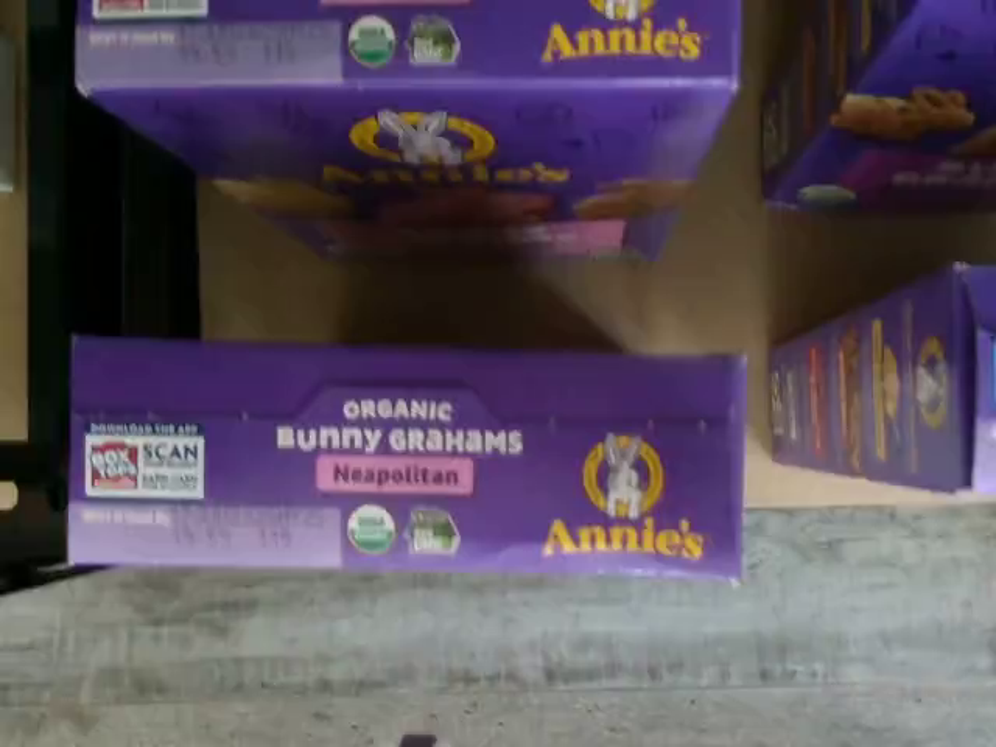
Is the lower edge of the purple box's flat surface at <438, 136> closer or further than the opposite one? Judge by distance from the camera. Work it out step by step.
Normal (right, down, forward): (-0.02, 1.00, -0.08)
Result: further
